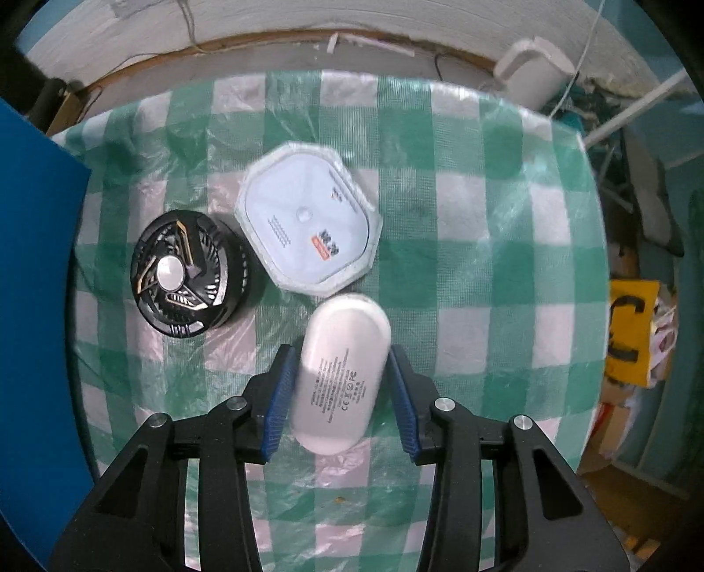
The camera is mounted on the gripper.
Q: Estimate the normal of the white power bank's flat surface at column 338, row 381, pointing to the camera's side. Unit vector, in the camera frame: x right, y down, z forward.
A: x=0.07, y=0.00, z=-1.00
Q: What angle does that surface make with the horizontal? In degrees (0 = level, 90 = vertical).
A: 2°
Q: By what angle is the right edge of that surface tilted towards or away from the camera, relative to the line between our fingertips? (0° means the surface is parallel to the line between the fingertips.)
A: 1° away
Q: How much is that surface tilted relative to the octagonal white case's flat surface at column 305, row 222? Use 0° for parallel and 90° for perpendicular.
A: 4°
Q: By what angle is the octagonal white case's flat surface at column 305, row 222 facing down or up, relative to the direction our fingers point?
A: 12° up
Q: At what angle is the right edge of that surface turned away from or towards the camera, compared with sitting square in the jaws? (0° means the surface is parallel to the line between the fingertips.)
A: 0°
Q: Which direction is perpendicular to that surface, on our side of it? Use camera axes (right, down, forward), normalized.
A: x=0.05, y=0.06, z=-1.00
